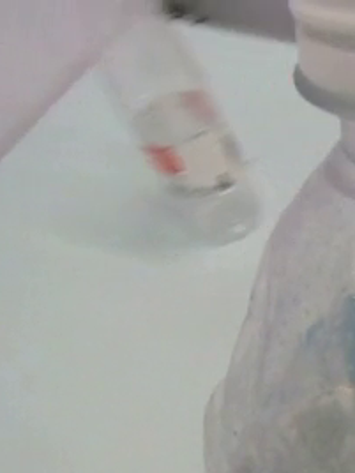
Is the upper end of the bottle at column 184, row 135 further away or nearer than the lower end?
Nearer.
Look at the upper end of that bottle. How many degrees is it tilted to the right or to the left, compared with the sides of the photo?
26° to the left.
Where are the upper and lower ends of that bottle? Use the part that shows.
column 124, row 13 and column 234, row 240
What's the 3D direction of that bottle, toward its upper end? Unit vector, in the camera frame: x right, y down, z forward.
[-0.36, -0.72, -0.60]
